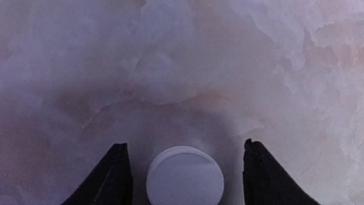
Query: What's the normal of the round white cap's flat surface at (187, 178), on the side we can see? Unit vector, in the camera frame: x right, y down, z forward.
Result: (0.08, -0.14, -0.99)
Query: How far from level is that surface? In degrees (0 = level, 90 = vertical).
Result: 2°.
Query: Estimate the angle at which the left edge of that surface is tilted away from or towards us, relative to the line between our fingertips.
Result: Towards by 5°.
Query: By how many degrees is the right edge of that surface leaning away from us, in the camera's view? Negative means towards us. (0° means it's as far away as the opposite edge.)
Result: 5
